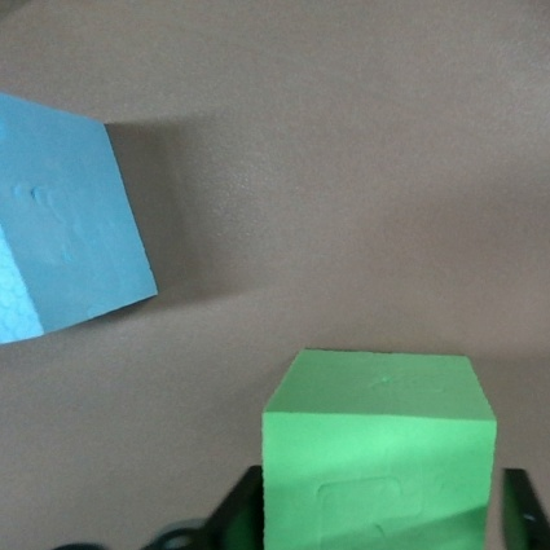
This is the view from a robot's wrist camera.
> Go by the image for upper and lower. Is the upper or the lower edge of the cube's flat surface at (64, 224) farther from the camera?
upper
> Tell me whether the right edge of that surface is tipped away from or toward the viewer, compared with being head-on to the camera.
away
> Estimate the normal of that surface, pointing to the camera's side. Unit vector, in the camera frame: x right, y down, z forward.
(0.94, -0.23, -0.24)
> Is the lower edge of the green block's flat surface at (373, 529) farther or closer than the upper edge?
farther
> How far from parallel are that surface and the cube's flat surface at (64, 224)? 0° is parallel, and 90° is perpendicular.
89°
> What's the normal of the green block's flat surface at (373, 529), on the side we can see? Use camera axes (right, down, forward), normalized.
(-0.22, 0.15, -0.97)
